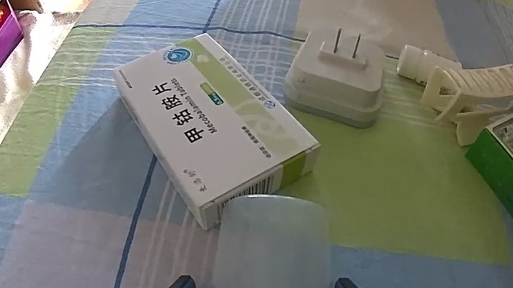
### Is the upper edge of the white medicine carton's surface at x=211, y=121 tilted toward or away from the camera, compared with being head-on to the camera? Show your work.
Normal (right, down, forward): (0.02, -0.61, -0.79)
Result: Away from the camera.

